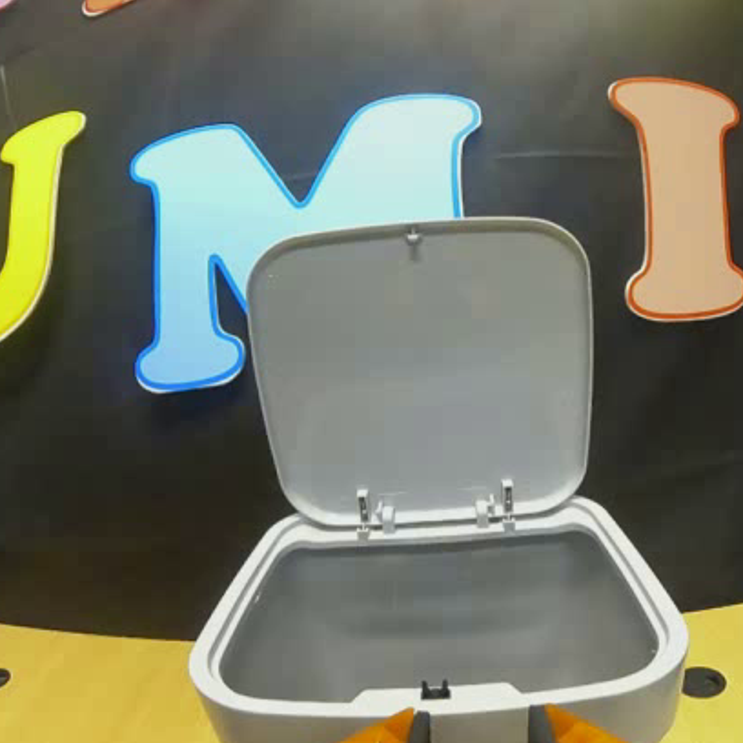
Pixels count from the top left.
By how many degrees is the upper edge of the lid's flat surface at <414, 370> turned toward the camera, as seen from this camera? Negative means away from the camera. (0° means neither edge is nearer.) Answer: 15
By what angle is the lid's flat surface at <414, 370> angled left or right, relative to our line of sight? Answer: left by 2 deg
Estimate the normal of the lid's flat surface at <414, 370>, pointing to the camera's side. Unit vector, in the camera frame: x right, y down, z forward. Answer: (-0.11, 0.25, -0.96)
